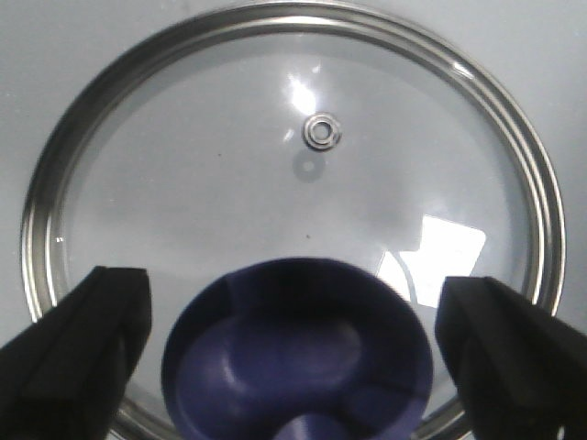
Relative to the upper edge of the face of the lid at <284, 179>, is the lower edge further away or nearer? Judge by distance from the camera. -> further away
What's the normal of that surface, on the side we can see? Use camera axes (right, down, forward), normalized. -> x=0.01, y=0.33, z=-0.95
